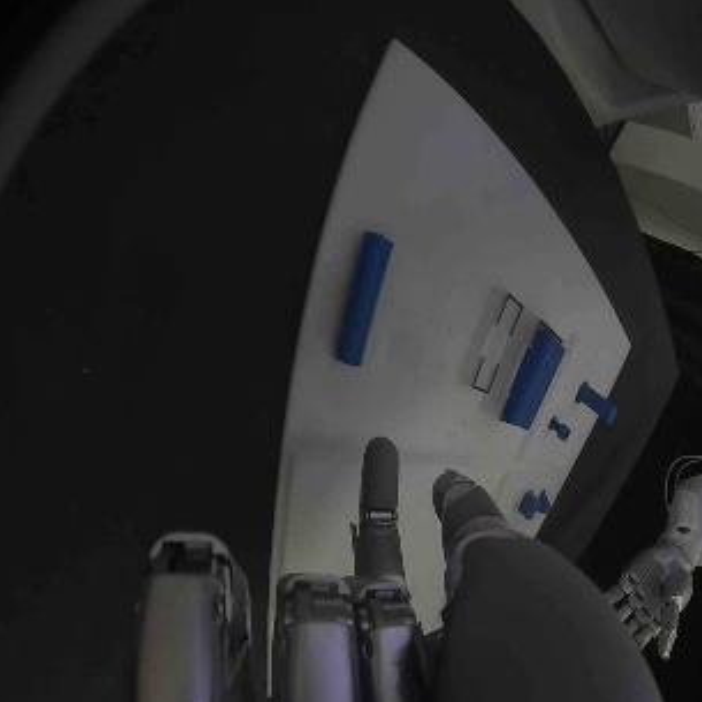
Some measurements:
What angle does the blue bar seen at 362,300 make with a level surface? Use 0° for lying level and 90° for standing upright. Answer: 1°
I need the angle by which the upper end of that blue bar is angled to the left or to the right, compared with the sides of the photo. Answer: right by 14°
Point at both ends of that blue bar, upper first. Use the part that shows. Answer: 380,235 and 347,364
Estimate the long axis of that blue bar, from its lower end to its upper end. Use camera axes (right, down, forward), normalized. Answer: [0.26, -0.95, -0.18]
